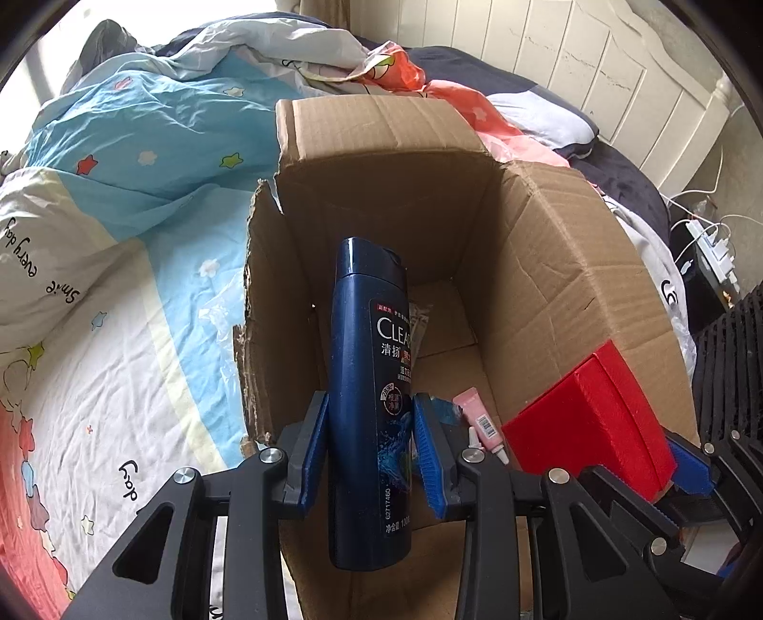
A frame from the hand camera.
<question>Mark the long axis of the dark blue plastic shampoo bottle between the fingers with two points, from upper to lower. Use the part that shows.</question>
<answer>(372, 237) and (367, 570)</answer>
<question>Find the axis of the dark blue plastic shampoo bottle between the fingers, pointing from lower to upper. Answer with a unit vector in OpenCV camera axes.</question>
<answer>[0.00, -0.91, 0.41]</answer>
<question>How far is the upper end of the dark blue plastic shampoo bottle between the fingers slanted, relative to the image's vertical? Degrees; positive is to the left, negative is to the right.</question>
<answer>-1</answer>
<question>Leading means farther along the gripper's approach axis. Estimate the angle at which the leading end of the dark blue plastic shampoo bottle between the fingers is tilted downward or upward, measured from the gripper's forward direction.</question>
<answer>54 deg up</answer>
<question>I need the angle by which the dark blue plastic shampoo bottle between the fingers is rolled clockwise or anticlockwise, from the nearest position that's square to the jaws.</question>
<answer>1 deg clockwise</answer>
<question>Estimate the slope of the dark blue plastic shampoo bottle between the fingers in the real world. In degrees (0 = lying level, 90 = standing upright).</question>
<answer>4 deg</answer>
